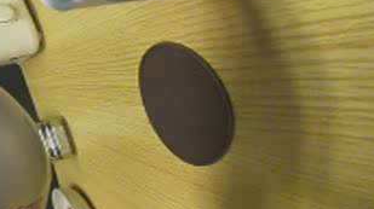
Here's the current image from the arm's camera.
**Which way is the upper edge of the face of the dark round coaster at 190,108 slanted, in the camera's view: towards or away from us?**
Towards us.

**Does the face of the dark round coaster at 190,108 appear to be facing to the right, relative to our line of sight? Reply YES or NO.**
NO

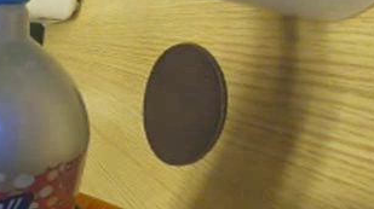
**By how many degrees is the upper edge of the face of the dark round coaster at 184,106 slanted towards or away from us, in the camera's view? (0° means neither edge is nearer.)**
0°.

